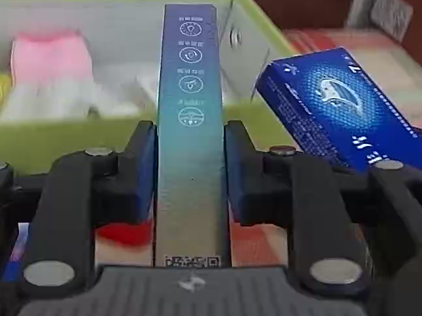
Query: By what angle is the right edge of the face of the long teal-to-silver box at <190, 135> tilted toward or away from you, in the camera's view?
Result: away by 8 degrees
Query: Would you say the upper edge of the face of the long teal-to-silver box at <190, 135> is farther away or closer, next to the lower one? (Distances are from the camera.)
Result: farther away
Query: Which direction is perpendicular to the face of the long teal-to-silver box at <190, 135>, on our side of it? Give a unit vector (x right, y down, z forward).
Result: (0.14, -0.55, -0.82)
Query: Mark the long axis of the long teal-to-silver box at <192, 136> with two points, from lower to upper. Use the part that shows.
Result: <193, 268> and <190, 3>
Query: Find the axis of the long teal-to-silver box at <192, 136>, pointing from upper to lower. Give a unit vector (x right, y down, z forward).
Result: (0.03, 0.83, -0.55)
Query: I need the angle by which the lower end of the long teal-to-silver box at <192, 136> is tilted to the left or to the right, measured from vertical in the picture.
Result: right by 1 degree
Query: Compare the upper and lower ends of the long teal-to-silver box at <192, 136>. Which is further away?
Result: upper
